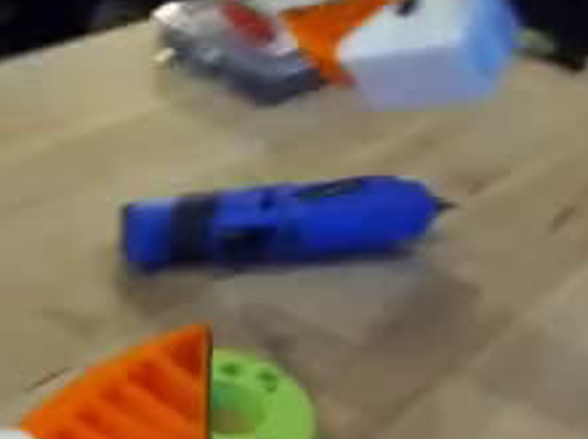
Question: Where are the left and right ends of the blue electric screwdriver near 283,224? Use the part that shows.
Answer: 122,238 and 448,210

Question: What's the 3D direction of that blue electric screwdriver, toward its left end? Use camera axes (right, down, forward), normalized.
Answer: [-0.94, 0.07, -0.34]

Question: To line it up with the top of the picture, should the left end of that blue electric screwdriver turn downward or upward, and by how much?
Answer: Turn it upward by 5 degrees

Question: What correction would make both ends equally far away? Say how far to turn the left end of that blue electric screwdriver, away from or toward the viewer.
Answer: Turn it away from the viewer by 20 degrees

